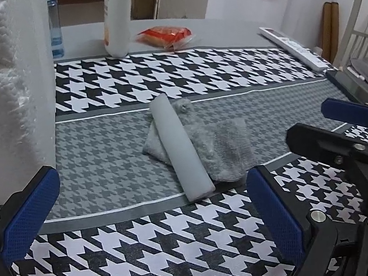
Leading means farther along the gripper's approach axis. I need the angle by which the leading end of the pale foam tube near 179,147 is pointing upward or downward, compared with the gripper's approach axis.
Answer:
upward by 29 degrees
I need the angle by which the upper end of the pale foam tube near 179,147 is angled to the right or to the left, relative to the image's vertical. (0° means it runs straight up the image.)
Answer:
to the left by 24 degrees
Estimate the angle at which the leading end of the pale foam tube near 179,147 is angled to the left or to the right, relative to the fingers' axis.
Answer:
to the left by 19 degrees
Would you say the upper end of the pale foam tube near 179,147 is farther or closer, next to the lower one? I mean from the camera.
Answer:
farther
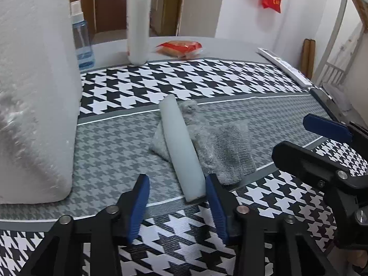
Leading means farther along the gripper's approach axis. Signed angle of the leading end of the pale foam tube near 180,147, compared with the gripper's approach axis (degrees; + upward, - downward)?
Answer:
43
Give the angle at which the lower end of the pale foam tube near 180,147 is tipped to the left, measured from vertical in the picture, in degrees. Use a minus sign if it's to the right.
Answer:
-17
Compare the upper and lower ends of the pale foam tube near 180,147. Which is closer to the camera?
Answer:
the lower end
